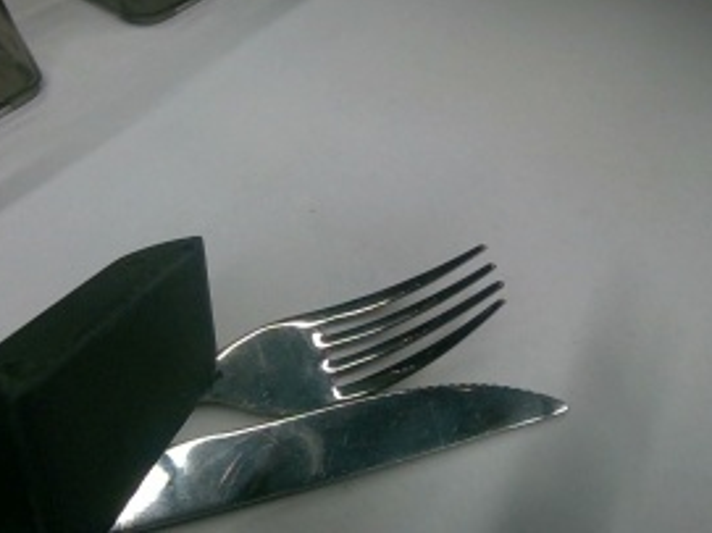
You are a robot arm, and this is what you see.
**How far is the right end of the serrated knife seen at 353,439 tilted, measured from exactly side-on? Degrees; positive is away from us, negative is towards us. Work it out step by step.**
Ends: right 560,389; left 112,495
Axis, left to right (right, down, forward): (0.98, -0.16, 0.10)
Result: 3

